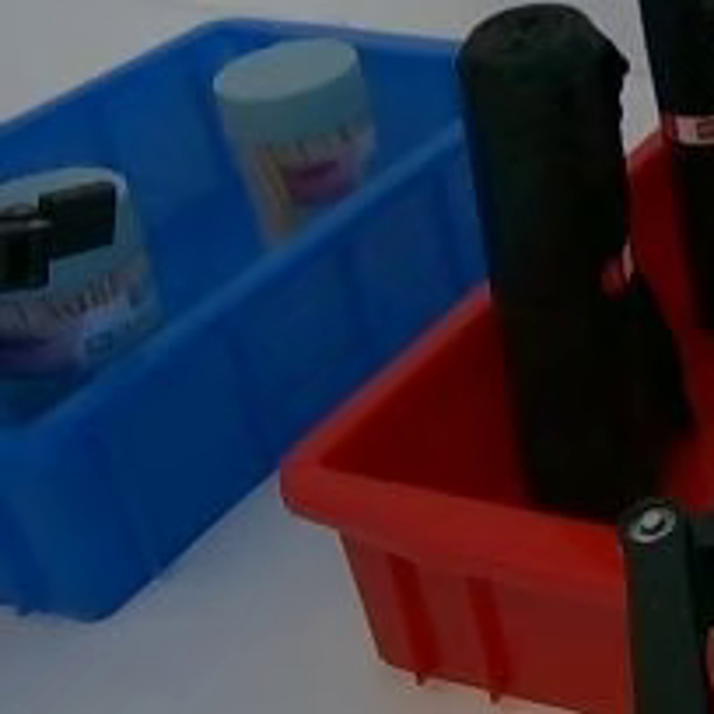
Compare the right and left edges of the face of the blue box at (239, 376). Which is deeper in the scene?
The right edge
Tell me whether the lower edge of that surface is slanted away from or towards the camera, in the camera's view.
Away from the camera
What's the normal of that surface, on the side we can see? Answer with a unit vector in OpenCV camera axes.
x=0.76, y=0.27, z=-0.59
